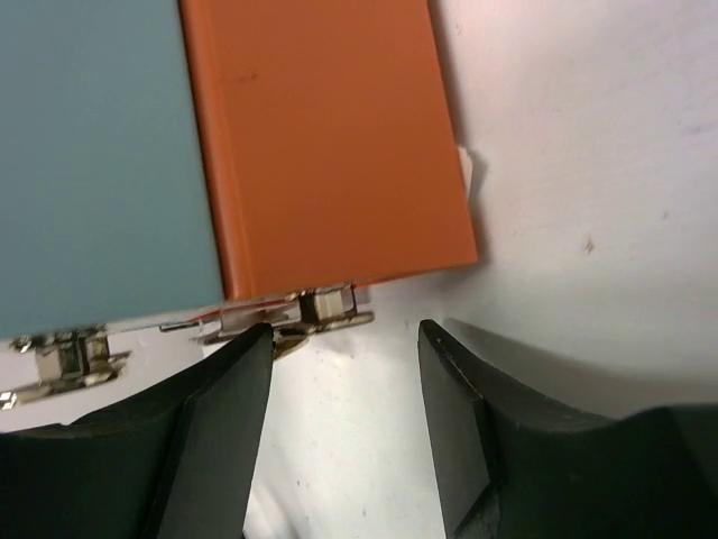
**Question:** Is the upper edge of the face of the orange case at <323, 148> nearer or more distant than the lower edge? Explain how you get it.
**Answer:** Normal (right, down, forward): x=0.42, y=-0.10, z=-0.90
Result: More distant.

